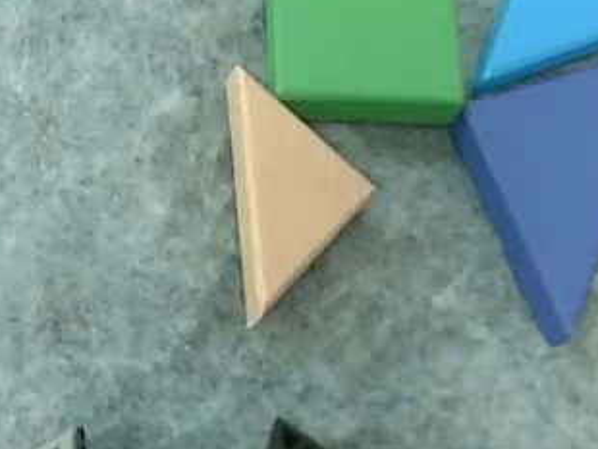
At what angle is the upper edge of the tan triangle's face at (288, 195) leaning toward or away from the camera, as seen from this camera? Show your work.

Normal (right, down, forward): [0.27, -0.36, -0.90]
Result: away by 24°

